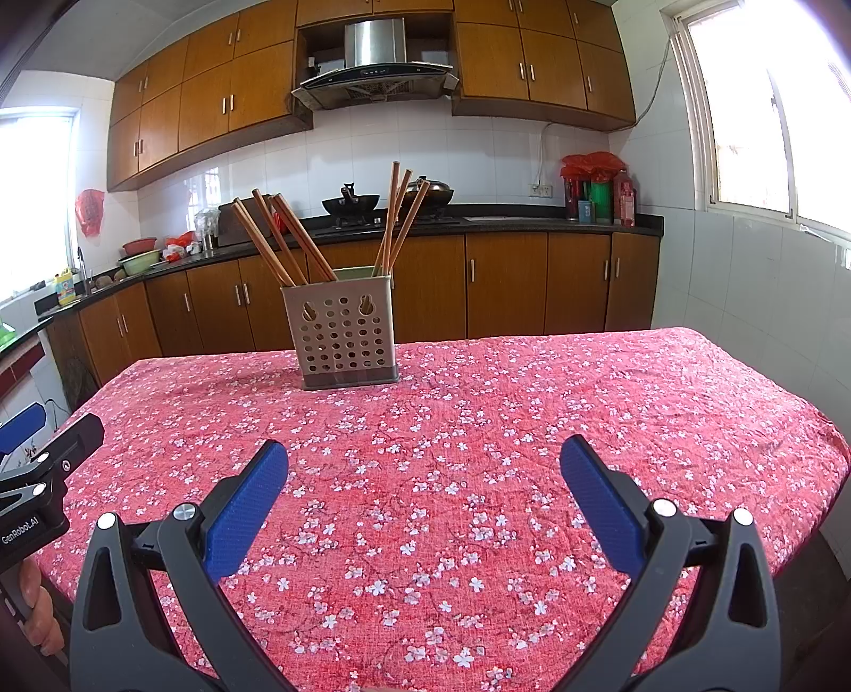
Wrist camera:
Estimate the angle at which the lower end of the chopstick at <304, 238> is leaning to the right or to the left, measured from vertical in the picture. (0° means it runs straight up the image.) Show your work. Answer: Ends: lower <334, 281>; upper <274, 195>
Result: 35° right
